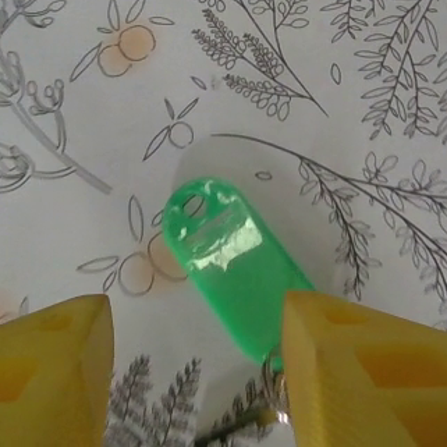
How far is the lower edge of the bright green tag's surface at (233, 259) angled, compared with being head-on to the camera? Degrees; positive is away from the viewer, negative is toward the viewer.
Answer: -4
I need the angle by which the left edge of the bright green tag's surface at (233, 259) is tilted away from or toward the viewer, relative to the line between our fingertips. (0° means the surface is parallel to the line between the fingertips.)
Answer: 9° away.
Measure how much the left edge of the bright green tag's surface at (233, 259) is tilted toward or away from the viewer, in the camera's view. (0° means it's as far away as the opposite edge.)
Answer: 5° away.
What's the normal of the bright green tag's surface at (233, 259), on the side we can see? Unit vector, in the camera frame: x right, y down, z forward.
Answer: x=-0.10, y=-0.12, z=-0.99
